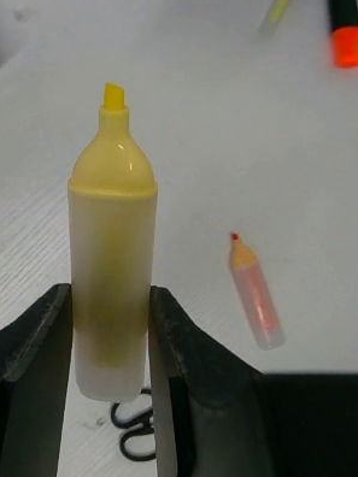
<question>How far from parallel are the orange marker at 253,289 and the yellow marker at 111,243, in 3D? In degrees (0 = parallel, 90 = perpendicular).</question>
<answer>38 degrees</answer>
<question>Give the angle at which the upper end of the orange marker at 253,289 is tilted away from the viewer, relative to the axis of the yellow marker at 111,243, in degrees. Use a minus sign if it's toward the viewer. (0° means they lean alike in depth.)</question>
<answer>25</answer>
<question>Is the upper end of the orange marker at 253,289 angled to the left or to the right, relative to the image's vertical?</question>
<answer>to the left</answer>
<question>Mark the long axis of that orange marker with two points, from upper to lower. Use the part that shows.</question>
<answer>232,233 and 274,347</answer>
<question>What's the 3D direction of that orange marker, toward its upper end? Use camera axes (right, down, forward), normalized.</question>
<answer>x=-0.34, y=-0.94, z=-0.01</answer>
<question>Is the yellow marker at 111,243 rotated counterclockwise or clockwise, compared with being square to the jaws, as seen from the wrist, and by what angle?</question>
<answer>2 degrees clockwise</answer>
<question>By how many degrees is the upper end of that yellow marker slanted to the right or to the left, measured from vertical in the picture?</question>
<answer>1 degree to the right</answer>
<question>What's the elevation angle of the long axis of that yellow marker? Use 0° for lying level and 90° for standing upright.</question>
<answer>34 degrees</answer>
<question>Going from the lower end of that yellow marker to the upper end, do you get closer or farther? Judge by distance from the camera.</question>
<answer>closer</answer>
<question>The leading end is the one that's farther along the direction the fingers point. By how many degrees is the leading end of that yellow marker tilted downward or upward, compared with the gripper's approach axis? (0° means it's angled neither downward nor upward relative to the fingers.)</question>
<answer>70 degrees upward</answer>
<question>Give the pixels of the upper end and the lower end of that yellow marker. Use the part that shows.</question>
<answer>115,85 and 107,401</answer>
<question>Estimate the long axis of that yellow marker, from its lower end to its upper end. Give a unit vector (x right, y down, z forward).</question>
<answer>x=0.09, y=-0.87, z=-0.49</answer>
